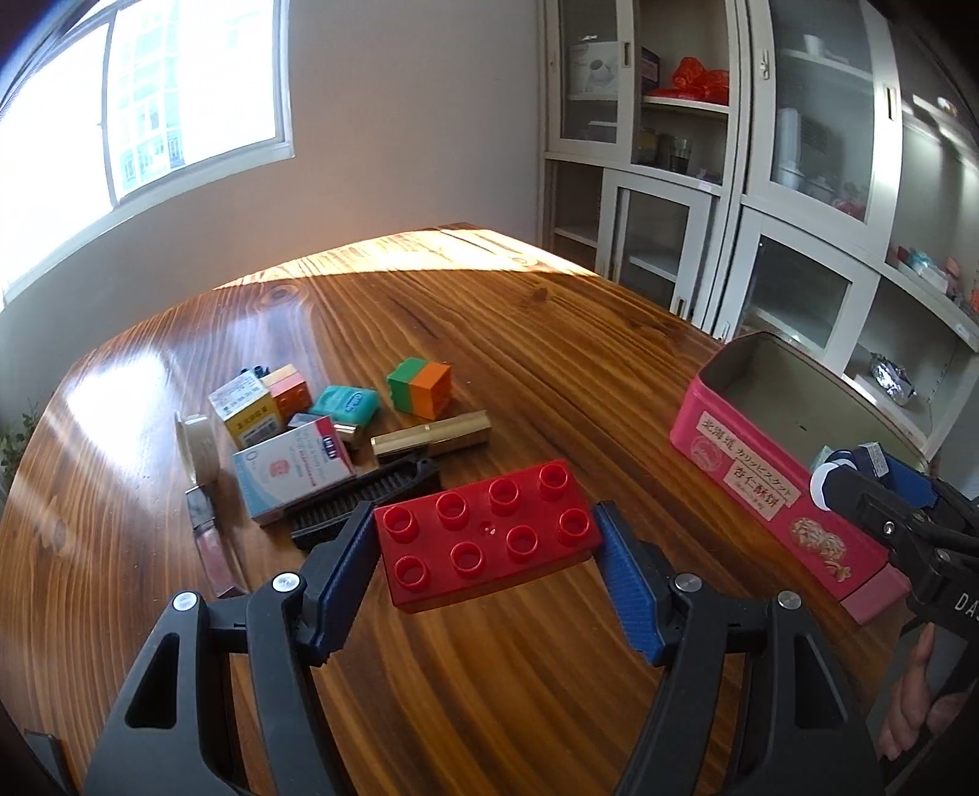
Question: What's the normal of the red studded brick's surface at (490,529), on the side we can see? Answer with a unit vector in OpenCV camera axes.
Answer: x=0.01, y=-0.64, z=-0.77

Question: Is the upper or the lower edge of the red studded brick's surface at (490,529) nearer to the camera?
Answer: the lower edge

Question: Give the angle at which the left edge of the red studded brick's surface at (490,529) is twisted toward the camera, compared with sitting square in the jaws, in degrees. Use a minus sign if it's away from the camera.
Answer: -1

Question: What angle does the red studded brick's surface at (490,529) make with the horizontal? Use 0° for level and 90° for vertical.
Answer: 11 deg

